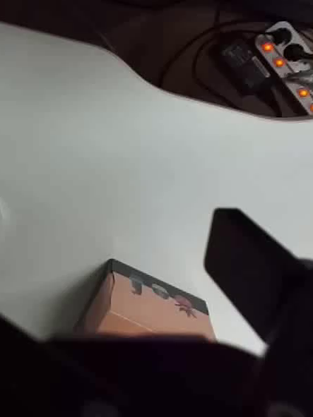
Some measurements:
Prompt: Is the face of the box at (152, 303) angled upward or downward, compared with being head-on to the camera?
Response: up

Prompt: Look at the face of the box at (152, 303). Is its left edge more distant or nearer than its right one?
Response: nearer

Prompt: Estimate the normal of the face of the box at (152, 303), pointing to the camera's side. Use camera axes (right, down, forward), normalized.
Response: (0.44, -0.85, -0.27)

